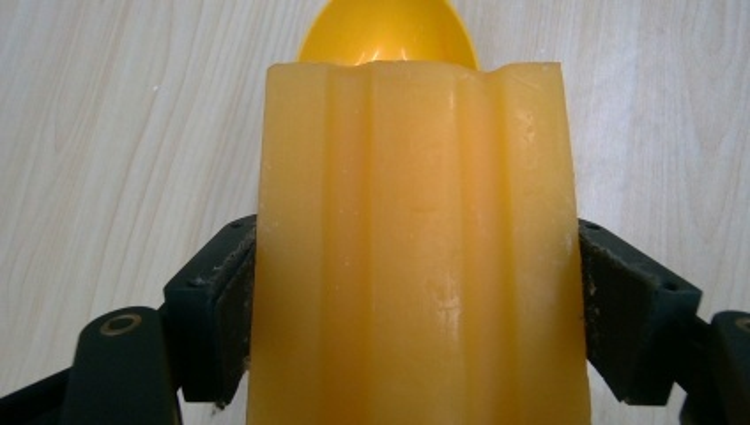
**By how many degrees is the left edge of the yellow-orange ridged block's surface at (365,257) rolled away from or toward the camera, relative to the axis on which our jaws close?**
away by 7 degrees

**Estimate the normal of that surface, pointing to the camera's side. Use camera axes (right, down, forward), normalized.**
x=-0.12, y=-0.13, z=-0.98

